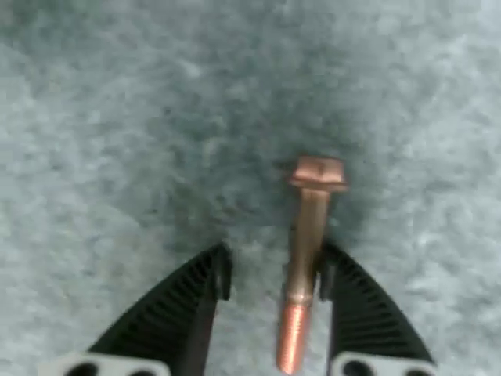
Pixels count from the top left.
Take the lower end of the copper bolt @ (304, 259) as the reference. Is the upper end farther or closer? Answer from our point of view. closer
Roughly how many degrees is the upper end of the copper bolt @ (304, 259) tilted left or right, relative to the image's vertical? 9 degrees right
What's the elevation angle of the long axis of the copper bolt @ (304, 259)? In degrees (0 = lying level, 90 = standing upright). 1 degree
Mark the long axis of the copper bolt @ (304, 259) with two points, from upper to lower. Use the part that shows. (321, 157) and (286, 373)
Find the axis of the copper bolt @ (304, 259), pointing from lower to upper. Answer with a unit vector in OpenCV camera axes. (0.13, -0.98, -0.15)
